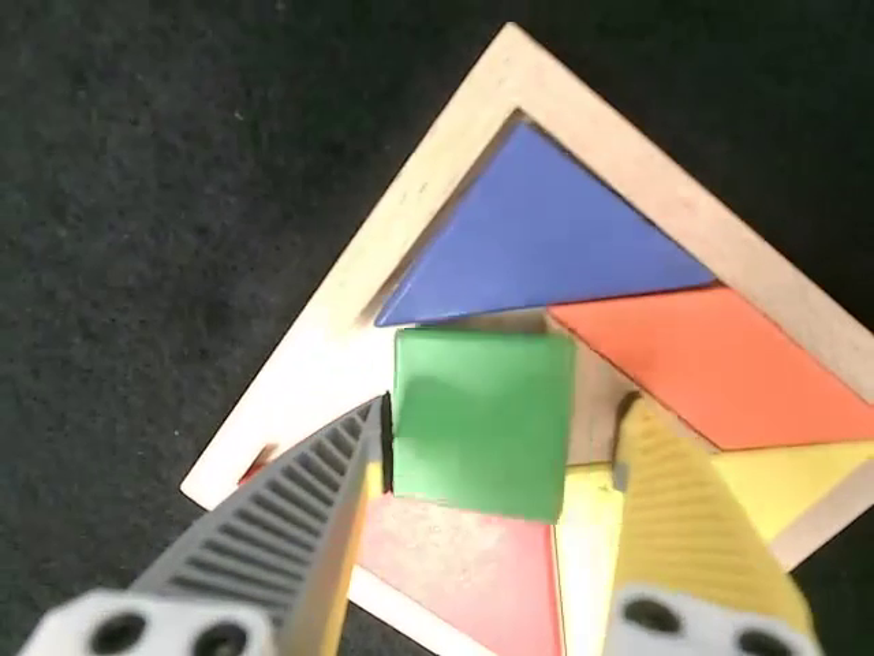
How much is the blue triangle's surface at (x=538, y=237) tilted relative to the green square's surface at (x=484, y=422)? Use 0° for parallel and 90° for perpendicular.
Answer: 10 deg
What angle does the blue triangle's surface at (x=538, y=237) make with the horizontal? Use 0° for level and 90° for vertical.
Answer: 3 deg
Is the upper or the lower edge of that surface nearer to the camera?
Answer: Upper
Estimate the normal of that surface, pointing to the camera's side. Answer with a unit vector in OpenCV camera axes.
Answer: (-0.08, 0.33, -0.94)
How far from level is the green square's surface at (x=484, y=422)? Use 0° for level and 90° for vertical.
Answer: 7 deg
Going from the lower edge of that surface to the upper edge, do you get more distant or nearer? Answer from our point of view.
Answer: Nearer
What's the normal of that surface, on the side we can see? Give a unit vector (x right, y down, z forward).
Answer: (-0.14, 0.18, -0.97)
